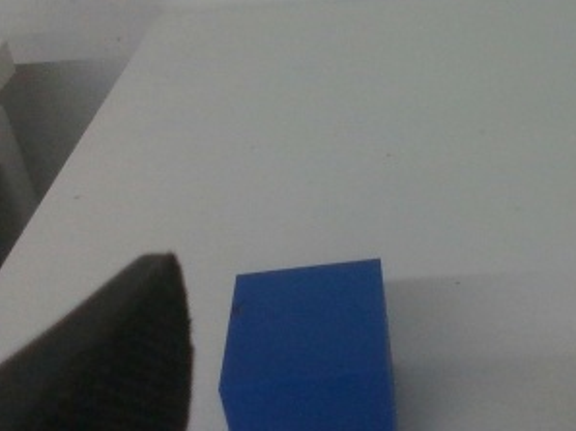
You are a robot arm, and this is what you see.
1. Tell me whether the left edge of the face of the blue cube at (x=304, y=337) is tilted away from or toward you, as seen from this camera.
away from me
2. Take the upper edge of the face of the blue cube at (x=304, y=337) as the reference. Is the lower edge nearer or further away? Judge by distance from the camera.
nearer
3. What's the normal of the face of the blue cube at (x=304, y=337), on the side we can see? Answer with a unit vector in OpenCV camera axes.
[-0.14, -0.79, -0.60]
